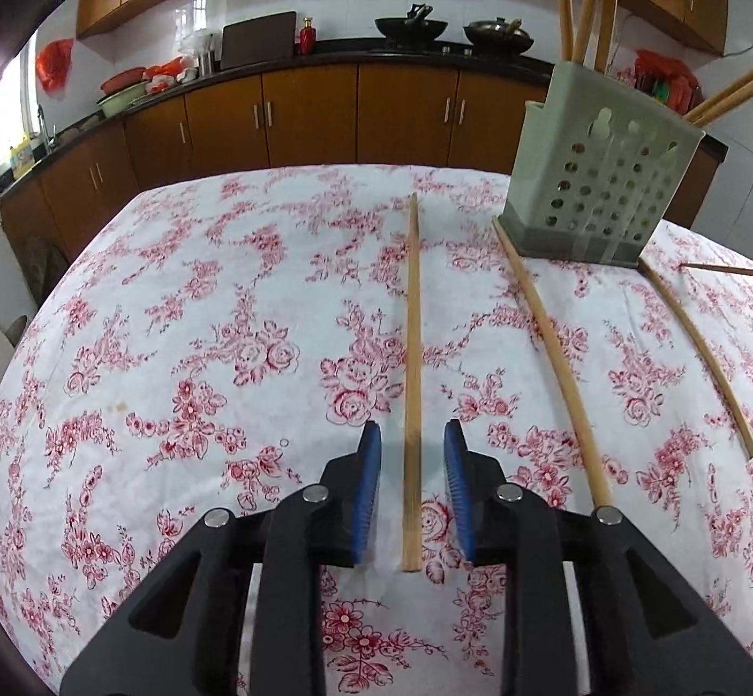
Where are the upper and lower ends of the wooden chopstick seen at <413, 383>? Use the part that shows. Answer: <413, 193> and <413, 571>
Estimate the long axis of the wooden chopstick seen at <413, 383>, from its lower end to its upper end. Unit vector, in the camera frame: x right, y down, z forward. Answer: (0.07, -0.78, 0.62)
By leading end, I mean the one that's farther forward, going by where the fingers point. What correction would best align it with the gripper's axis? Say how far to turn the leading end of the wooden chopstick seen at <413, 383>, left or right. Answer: 0 degrees
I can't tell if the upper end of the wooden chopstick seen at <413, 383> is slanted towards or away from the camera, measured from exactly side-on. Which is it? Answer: Away
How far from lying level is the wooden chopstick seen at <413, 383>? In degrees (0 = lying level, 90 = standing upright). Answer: 0 degrees
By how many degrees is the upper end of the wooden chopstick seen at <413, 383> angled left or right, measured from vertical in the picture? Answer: 0 degrees
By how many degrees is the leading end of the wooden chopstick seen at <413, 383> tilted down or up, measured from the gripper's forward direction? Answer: 36 degrees up
